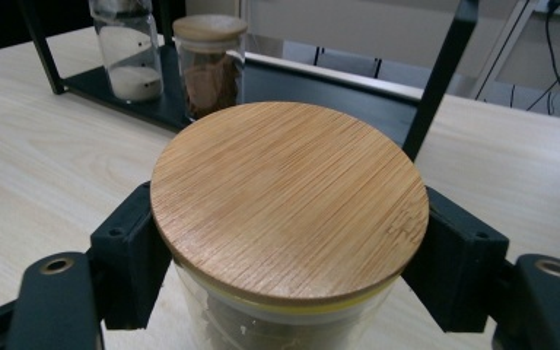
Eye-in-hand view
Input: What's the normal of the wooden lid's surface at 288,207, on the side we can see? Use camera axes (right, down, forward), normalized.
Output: [0.09, -0.72, -0.69]
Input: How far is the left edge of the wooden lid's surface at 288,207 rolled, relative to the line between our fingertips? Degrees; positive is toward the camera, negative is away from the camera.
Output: 1
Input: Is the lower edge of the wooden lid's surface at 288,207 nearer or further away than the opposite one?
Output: nearer
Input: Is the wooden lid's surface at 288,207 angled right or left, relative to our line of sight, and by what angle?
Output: 8 degrees right
